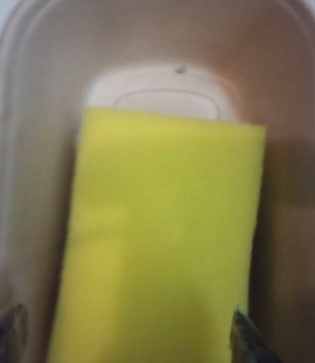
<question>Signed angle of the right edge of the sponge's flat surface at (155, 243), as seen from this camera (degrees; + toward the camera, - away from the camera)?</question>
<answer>2</answer>
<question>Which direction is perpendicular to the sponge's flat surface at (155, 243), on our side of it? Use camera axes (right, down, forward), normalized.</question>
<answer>(-0.03, -0.13, -0.99)</answer>
